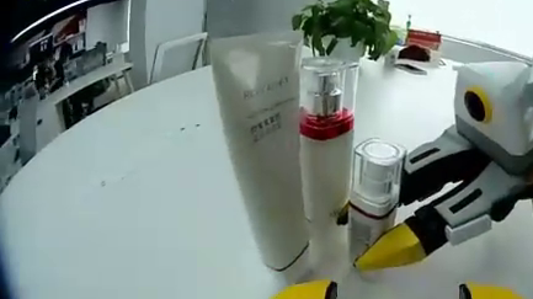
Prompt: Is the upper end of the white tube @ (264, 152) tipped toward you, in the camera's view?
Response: Yes

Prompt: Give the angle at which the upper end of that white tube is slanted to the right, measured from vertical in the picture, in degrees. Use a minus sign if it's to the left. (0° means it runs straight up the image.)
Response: -9

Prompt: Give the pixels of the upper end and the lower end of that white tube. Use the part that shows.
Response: (256, 34) and (291, 268)

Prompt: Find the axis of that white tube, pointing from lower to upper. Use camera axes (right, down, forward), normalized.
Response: x=-0.14, y=-0.89, z=-0.44

